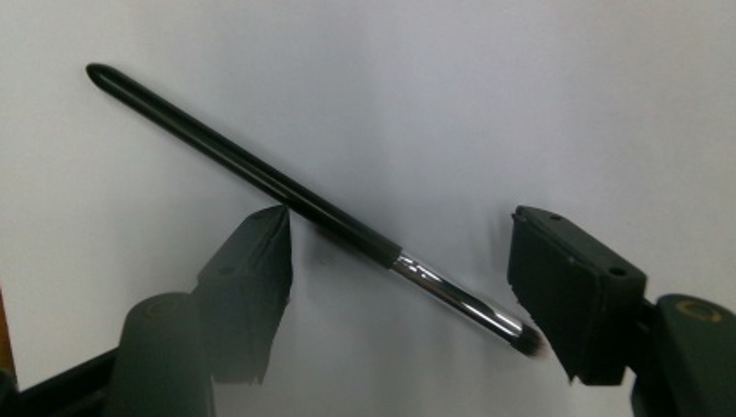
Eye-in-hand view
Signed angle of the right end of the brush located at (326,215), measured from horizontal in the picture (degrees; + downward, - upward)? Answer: 32
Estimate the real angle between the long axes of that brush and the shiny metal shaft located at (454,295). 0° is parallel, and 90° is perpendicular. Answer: 3 degrees.
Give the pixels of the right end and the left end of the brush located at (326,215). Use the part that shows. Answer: (540,349) and (87,66)
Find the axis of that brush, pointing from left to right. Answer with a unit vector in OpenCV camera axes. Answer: [0.85, 0.53, 0.03]
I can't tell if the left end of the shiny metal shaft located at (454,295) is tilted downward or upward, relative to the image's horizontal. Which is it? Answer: Up.
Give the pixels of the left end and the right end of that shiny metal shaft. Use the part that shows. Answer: (396,259) and (520,335)
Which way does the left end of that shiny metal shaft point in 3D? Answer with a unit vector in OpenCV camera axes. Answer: [-0.85, -0.52, 0.02]
